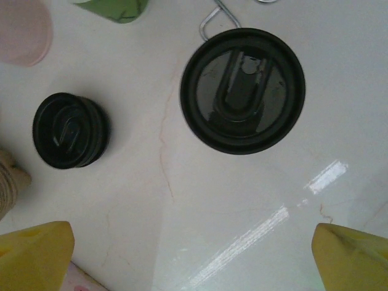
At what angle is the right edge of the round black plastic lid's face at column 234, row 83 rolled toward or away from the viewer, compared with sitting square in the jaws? Toward by 9 degrees.
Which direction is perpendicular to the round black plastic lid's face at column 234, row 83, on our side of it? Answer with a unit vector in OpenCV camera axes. [-0.16, 0.28, -0.95]
